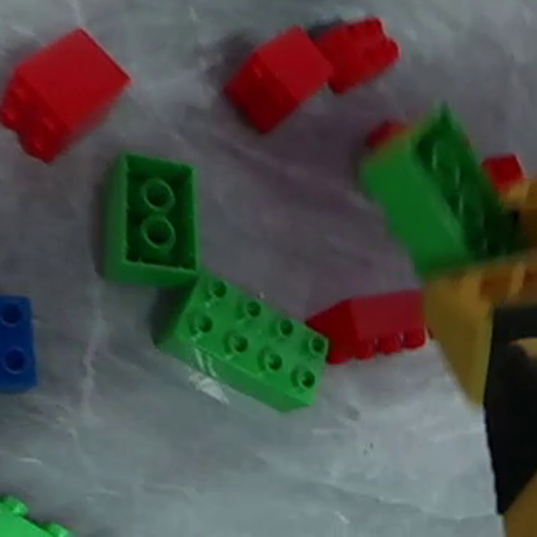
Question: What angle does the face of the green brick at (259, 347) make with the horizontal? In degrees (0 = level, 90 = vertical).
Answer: 2 degrees

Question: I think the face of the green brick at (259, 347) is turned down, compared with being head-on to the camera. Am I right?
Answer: no

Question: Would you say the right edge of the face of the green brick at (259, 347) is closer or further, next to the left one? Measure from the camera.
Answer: further

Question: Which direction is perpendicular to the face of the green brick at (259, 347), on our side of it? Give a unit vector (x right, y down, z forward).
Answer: (0.50, -0.31, -0.80)

